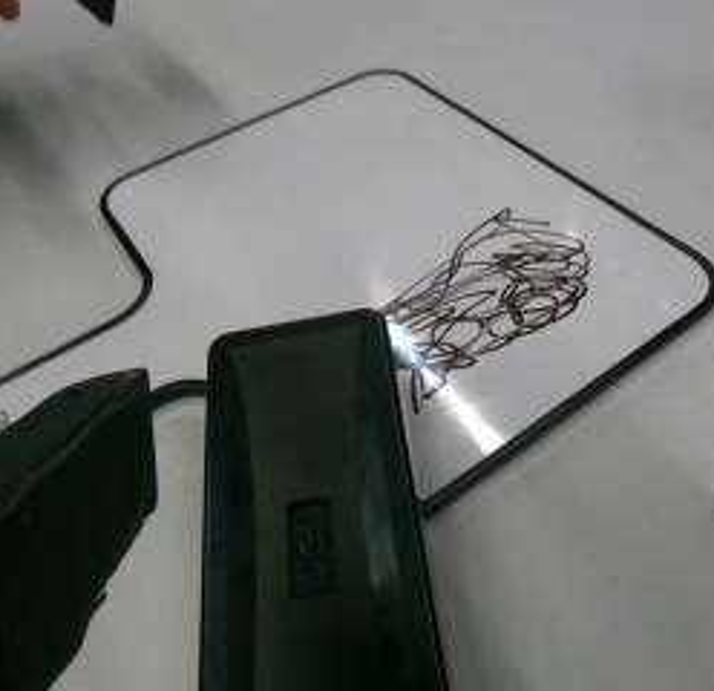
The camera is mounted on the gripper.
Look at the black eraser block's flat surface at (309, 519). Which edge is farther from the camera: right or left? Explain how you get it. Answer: Normal (right, down, forward): [-0.15, -0.58, -0.80]
Result: Left
